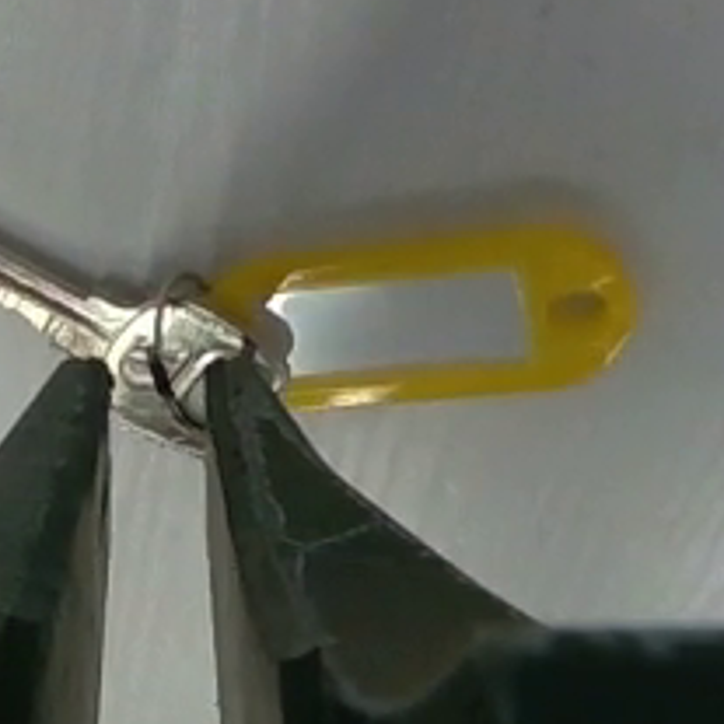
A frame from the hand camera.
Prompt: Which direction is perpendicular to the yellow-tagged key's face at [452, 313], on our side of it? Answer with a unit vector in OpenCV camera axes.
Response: x=-0.07, y=0.60, z=-0.79

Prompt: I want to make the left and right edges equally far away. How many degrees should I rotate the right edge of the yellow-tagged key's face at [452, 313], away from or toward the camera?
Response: Turn it 1 deg away from the camera

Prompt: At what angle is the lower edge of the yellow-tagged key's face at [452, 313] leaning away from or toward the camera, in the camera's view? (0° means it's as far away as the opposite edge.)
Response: 35 deg away

